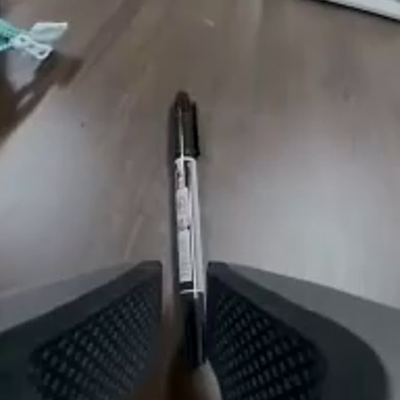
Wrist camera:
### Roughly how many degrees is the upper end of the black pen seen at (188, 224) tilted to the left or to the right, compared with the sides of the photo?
Left by 2 deg.

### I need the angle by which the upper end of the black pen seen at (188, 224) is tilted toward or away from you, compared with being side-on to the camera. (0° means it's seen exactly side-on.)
Away by 24 deg.

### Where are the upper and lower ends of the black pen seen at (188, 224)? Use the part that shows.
(182, 92) and (194, 367)

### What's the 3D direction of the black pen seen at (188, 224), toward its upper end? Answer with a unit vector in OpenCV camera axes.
(-0.06, -0.91, 0.40)

